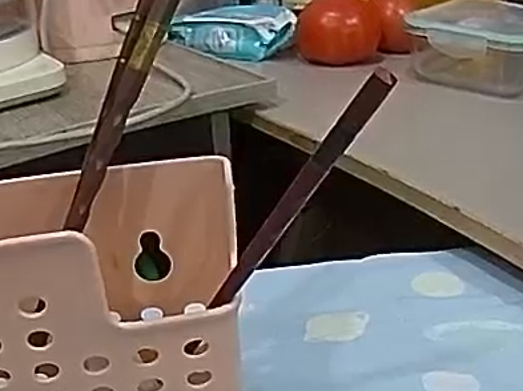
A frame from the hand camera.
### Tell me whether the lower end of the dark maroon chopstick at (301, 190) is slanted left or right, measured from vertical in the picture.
Left

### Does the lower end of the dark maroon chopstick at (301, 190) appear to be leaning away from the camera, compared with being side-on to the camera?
Yes

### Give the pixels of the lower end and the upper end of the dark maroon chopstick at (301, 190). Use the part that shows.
(214, 309) and (390, 72)

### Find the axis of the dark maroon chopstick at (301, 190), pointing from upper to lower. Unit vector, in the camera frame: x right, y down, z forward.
x=-0.46, y=0.67, z=0.58

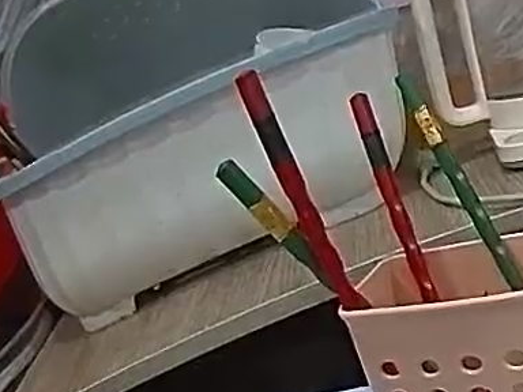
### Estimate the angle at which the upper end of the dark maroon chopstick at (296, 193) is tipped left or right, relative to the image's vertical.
Left by 25 deg

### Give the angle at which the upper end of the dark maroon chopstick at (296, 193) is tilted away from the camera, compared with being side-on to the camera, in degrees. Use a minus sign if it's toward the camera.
-6

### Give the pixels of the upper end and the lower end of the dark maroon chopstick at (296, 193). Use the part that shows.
(243, 70) and (356, 314)

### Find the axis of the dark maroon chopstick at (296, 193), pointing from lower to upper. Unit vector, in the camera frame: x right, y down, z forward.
x=-0.47, y=-0.88, z=-0.08

